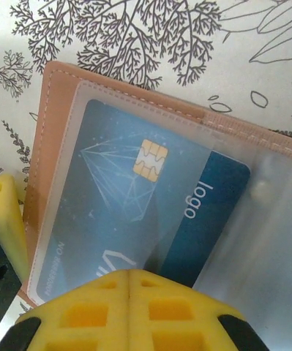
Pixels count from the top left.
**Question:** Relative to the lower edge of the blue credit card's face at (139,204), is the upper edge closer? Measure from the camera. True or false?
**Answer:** True.

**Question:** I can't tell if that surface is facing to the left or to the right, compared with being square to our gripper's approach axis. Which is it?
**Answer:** To the left.

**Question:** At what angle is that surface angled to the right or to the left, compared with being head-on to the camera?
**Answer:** 26 degrees to the left.

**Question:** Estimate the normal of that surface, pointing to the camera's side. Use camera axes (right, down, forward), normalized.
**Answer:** [-0.40, 0.16, -0.90]

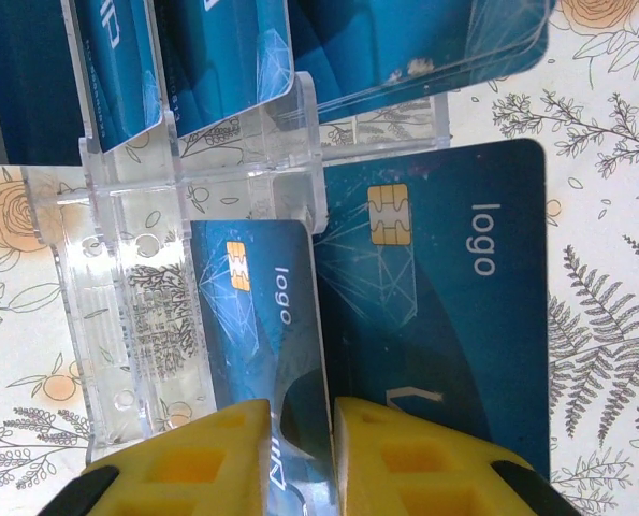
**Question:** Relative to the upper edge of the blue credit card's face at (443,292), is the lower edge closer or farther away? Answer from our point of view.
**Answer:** Farther away.

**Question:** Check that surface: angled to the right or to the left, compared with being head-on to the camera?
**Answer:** To the left.

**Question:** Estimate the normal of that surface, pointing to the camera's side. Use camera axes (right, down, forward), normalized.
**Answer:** [-0.65, 0.18, -0.73]

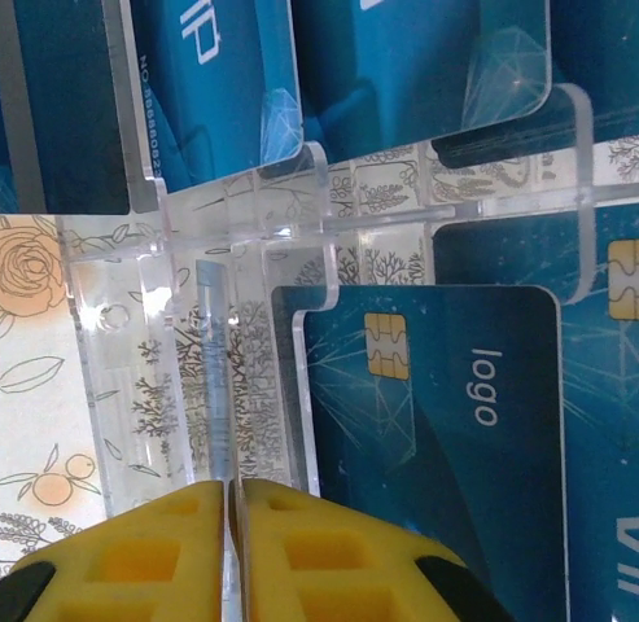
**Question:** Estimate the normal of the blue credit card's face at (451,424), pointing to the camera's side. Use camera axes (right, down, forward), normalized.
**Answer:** [-0.64, 0.17, -0.75]

